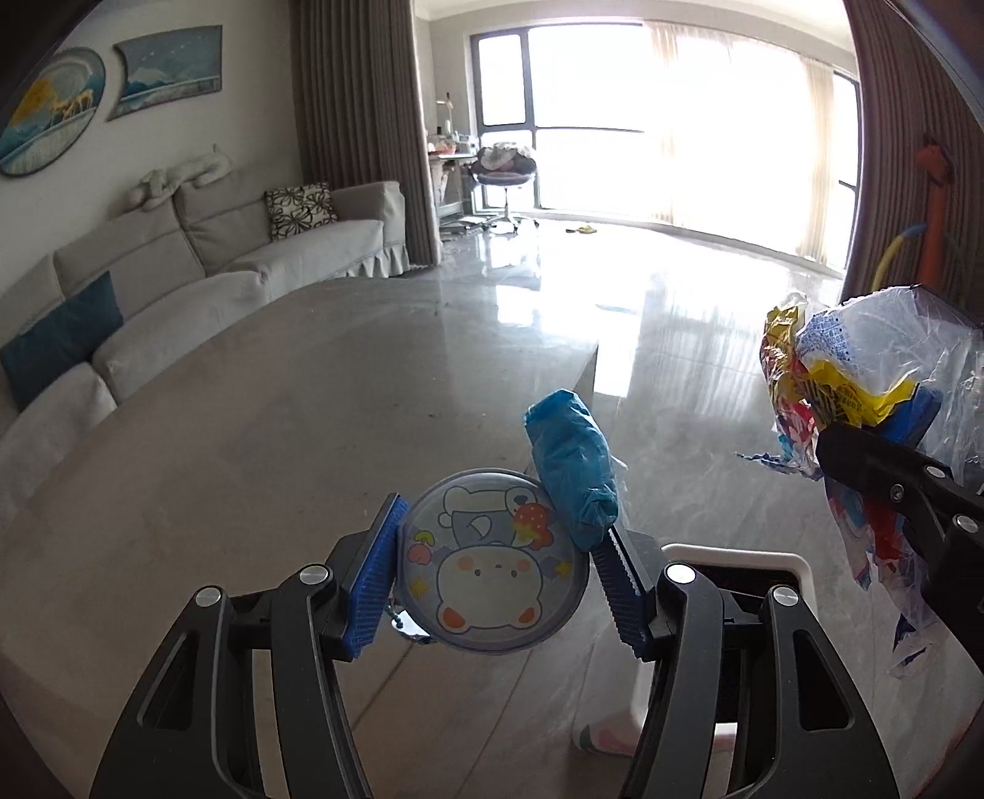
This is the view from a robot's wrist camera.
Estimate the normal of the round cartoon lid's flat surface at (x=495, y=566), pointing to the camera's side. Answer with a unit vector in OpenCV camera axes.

x=-0.02, y=-0.52, z=-0.85

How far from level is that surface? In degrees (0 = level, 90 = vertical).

23 degrees.

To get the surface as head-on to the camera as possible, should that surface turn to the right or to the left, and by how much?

Turn it right by 1 degree.

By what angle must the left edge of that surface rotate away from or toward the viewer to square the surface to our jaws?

Turn it toward the viewer by 2 degrees.

